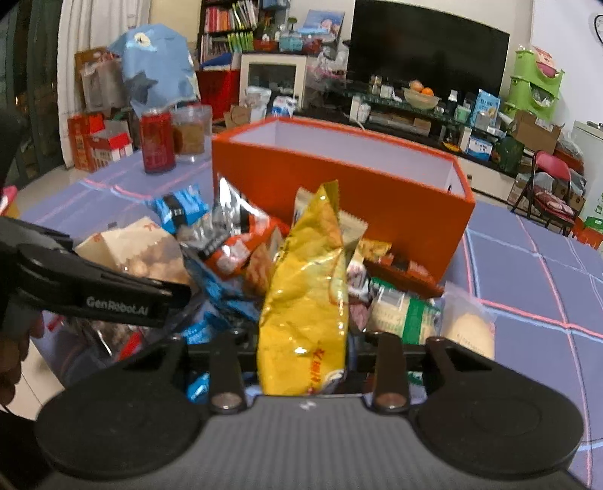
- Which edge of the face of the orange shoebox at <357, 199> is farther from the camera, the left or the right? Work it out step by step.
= Normal (right, down, forward): x=-0.36, y=0.53, z=-0.77
Result: left
